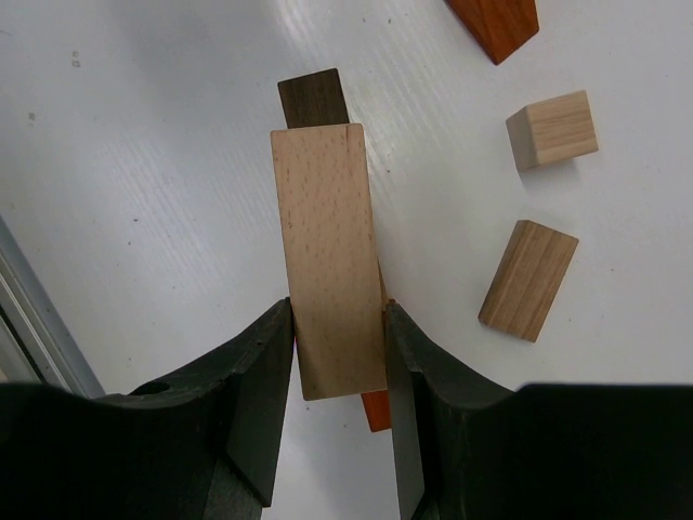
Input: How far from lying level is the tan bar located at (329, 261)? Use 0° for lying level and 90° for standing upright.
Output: 1°
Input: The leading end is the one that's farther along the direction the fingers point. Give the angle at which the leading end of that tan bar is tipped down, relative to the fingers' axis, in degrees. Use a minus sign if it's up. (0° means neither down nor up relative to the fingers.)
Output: -45
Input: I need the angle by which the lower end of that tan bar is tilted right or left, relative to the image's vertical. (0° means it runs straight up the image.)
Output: 8° right
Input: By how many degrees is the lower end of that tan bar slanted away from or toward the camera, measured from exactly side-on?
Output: 5° away
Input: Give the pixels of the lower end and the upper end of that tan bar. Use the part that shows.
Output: (347, 395) and (311, 127)
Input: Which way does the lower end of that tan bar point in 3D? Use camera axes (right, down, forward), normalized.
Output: (0.13, 0.99, 0.09)
